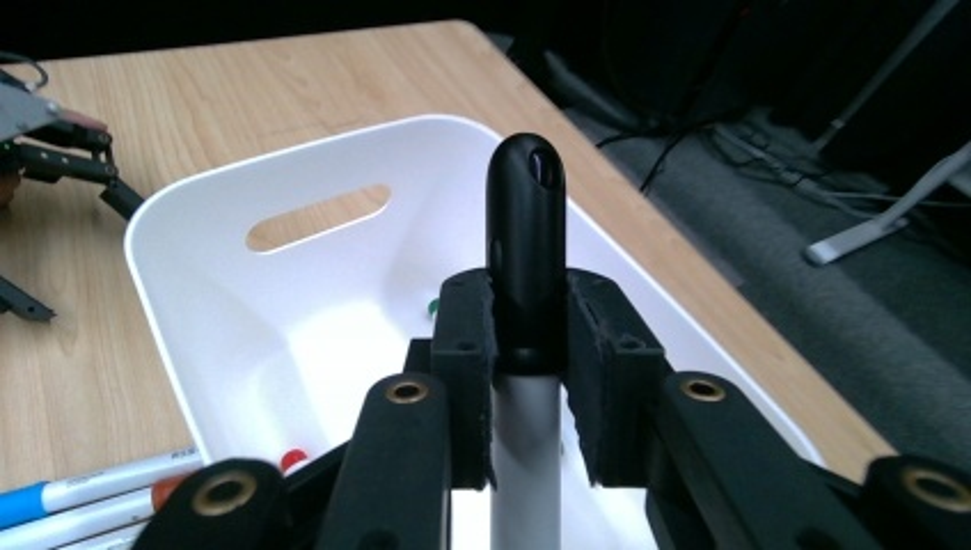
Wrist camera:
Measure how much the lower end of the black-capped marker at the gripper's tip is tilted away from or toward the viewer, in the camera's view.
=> 6 degrees toward the viewer
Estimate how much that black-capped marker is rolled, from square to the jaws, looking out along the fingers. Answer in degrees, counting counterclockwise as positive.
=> 2
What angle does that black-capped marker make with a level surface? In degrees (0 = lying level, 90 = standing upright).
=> 32 degrees
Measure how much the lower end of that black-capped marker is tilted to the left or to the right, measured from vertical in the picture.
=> 2 degrees to the right
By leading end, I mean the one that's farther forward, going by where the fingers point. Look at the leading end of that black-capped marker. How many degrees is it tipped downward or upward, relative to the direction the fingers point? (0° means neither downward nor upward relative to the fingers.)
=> 68 degrees upward
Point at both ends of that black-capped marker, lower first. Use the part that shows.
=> column 530, row 374 and column 524, row 133
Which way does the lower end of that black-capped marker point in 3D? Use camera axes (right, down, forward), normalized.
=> (0.02, 1.00, -0.07)
